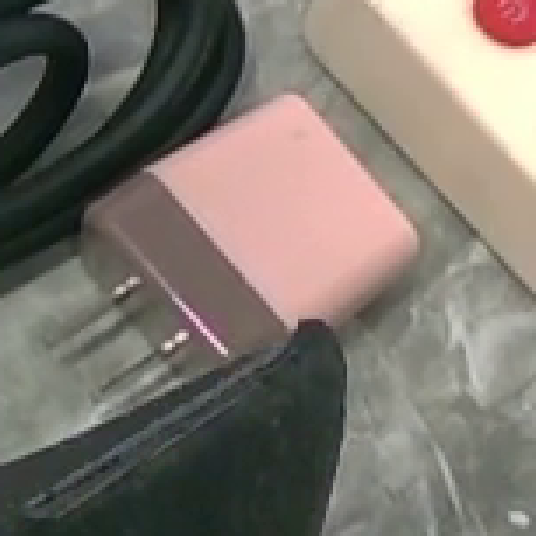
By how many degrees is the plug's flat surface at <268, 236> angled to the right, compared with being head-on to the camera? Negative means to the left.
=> 11
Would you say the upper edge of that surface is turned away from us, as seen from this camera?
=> yes
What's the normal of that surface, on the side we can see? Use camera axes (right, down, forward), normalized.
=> [0.17, -0.34, -0.92]
